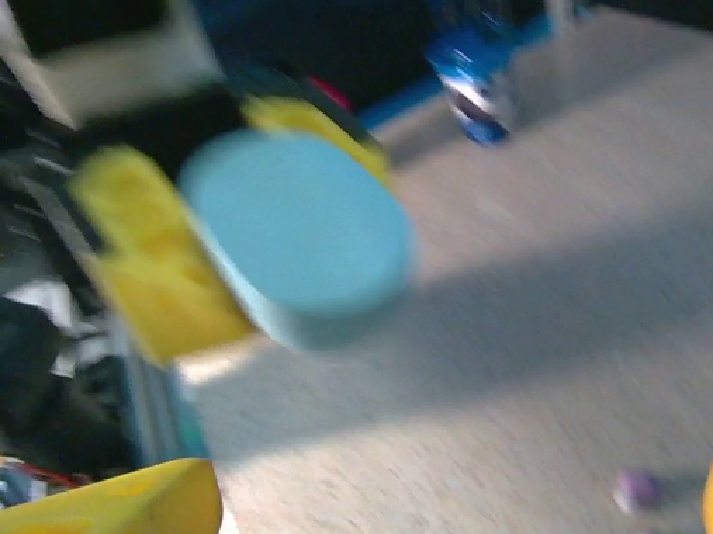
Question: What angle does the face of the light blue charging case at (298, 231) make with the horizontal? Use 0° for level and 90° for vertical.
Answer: 22°

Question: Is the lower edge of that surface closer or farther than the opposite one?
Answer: Closer

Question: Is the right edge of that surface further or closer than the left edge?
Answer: Closer

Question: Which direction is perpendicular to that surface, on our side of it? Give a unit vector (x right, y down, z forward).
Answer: (-0.08, -0.54, -0.84)

